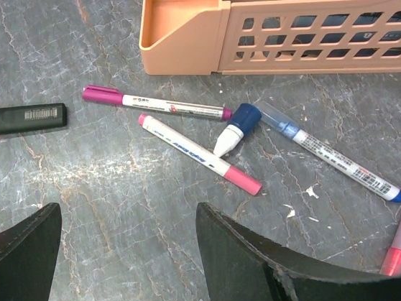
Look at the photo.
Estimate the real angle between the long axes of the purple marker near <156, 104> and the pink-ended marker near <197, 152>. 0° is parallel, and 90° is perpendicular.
23°
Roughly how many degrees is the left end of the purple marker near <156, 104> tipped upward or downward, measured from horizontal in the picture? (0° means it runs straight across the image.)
9° upward
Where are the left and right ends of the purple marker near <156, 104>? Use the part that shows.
<82, 93> and <231, 115>
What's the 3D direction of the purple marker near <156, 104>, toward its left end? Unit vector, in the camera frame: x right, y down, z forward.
[-0.98, -0.18, 0.00]
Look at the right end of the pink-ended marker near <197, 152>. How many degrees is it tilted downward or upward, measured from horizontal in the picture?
32° downward
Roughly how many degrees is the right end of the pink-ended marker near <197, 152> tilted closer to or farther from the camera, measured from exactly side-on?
6° closer to the camera
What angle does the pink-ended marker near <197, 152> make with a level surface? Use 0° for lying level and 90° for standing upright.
0°
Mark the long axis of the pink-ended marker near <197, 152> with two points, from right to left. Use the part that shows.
<258, 191> and <139, 116>
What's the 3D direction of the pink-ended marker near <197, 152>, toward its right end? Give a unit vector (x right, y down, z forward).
[0.84, 0.54, -0.10]
